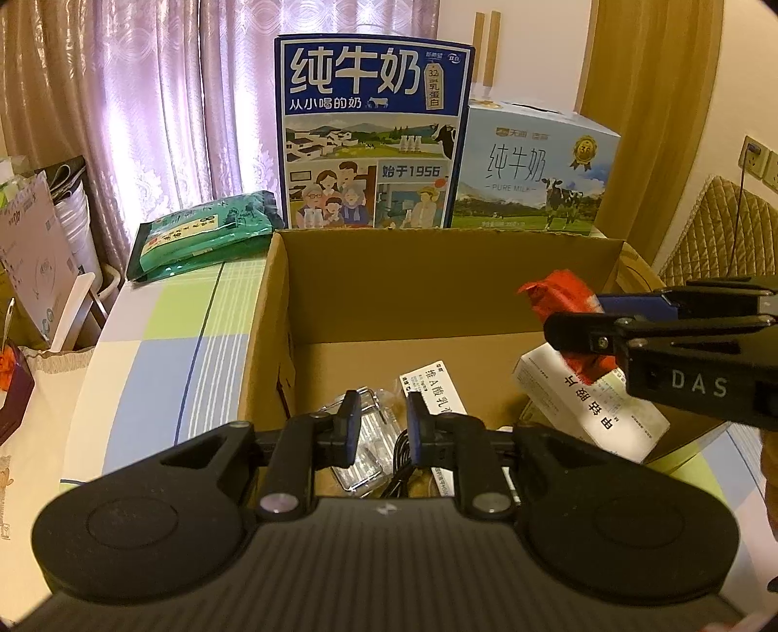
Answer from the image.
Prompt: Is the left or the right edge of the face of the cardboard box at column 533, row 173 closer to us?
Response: Left.

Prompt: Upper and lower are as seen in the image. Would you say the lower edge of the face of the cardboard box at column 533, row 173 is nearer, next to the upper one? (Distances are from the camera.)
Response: Nope.

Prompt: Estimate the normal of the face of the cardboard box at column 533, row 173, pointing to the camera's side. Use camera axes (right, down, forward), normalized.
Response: x=0.20, y=0.67, z=-0.72

